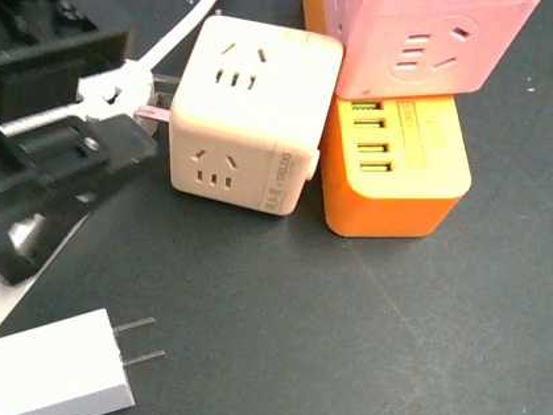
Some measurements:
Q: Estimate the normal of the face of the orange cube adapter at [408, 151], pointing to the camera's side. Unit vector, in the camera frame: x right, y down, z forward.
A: x=0.12, y=-0.51, z=-0.85
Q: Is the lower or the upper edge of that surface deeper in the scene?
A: upper
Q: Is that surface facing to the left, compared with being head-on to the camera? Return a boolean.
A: false
